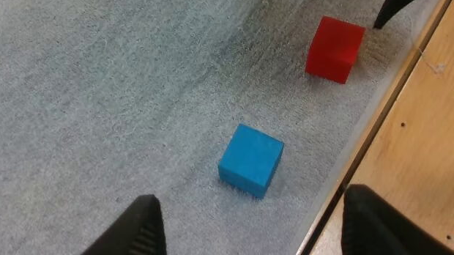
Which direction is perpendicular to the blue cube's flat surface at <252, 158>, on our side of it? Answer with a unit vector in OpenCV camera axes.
[-0.05, -0.36, -0.93]
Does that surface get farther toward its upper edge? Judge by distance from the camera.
yes
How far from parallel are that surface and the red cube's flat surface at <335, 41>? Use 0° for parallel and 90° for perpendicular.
2°
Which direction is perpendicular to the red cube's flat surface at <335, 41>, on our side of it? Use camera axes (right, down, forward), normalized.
[-0.07, -0.33, -0.94]
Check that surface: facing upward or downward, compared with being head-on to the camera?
up
